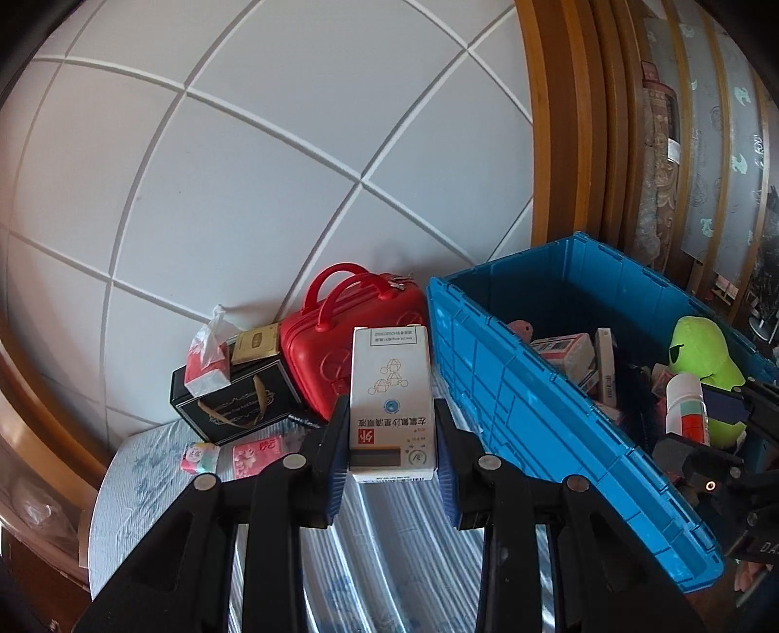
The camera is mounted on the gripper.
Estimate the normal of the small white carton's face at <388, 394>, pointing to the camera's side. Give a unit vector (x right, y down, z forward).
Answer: (-0.08, -0.60, -0.80)
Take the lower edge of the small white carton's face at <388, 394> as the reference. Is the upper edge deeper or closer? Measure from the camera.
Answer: deeper
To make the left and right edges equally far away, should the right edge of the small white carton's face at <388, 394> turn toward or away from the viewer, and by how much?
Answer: turn it 5 deg away from the viewer
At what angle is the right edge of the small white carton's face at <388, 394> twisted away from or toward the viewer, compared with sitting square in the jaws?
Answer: 5 deg toward
